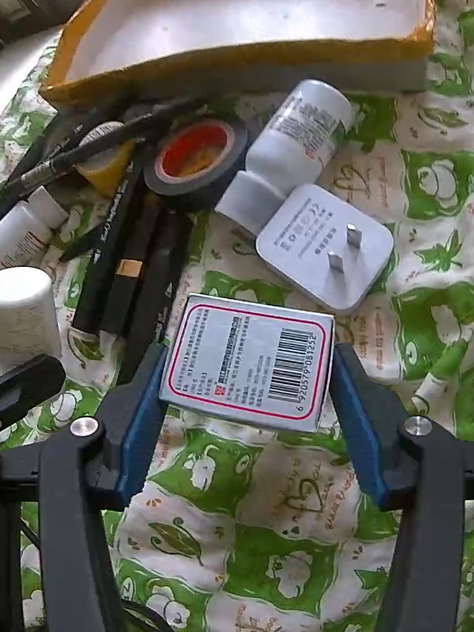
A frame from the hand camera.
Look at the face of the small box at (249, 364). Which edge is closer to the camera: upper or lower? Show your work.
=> Normal (right, down, forward): (-0.14, -0.37, -0.92)
Result: Lower
